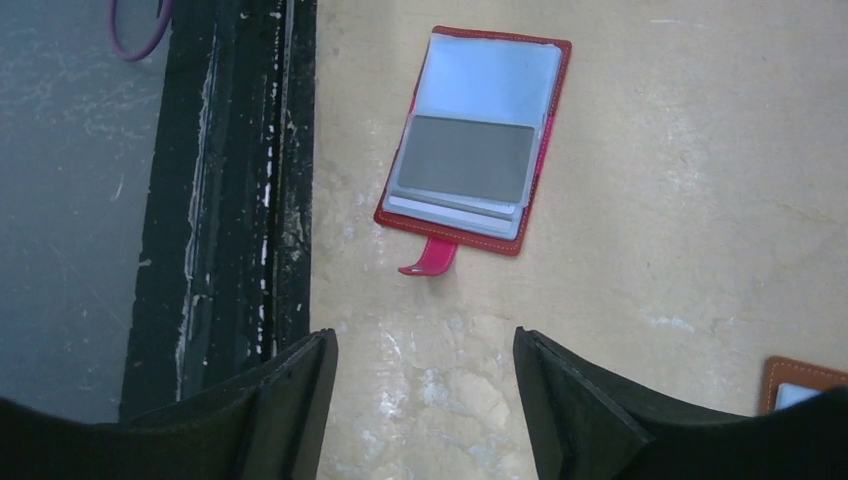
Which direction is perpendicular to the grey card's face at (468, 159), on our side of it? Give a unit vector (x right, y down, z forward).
x=-0.24, y=-0.25, z=-0.94
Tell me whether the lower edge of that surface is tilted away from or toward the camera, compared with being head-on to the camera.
Toward.
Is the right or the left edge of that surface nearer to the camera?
Right.
